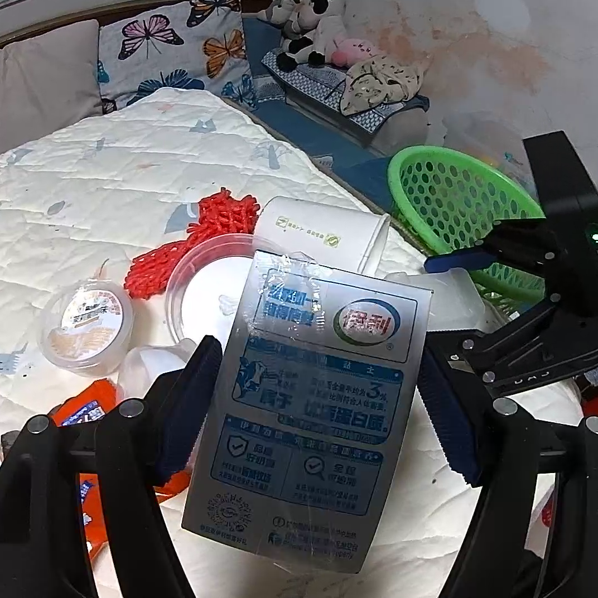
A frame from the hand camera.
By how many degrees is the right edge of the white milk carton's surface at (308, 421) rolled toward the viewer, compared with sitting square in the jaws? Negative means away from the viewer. 2
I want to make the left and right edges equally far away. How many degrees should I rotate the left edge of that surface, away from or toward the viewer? turn it 2 degrees toward the viewer
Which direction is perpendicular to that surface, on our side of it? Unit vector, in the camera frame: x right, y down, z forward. (-0.06, -0.30, -0.95)
